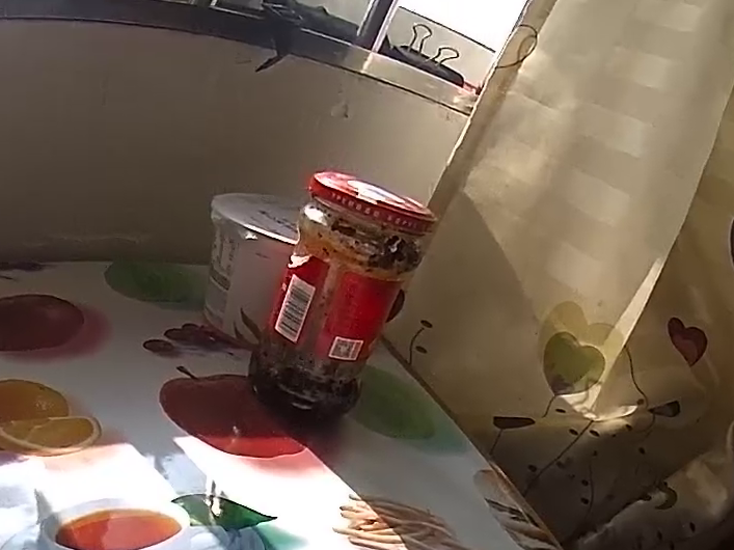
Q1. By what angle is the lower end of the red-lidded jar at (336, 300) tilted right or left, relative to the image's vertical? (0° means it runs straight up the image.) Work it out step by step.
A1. Ends: lower (288, 416); upper (385, 188)
Result: Left by 23 degrees

